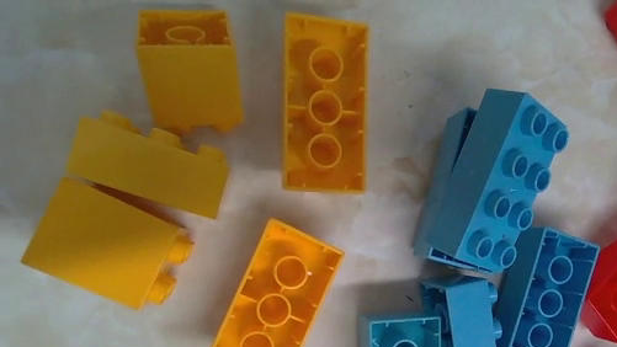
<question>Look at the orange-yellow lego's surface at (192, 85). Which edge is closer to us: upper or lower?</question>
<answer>The upper edge.</answer>
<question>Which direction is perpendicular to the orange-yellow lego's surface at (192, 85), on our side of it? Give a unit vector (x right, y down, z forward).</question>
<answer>x=0.16, y=0.55, z=-0.82</answer>
